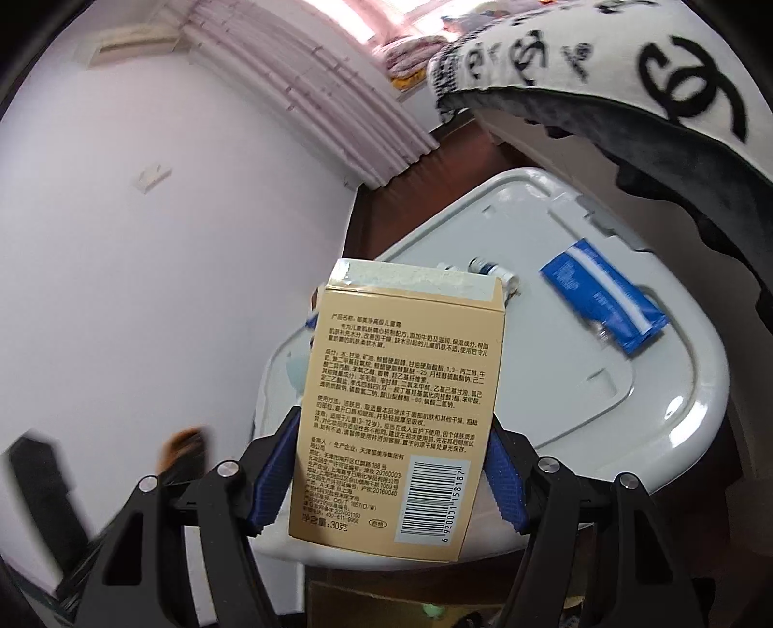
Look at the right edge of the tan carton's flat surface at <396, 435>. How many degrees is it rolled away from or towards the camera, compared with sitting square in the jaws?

Towards by 3 degrees.

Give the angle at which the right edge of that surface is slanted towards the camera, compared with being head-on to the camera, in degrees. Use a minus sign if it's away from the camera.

2

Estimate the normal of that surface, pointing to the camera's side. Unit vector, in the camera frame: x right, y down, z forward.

[-0.06, -0.19, -0.98]

